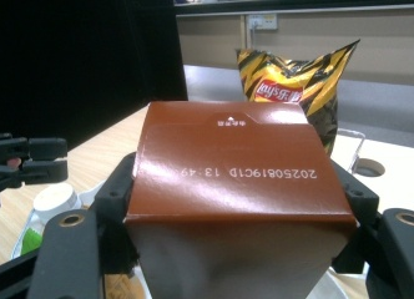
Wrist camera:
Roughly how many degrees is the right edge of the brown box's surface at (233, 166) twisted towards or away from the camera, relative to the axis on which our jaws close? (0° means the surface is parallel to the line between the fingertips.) 0°
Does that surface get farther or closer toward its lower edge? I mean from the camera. closer
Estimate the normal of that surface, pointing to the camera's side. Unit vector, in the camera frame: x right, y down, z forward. x=0.02, y=-0.72, z=-0.70
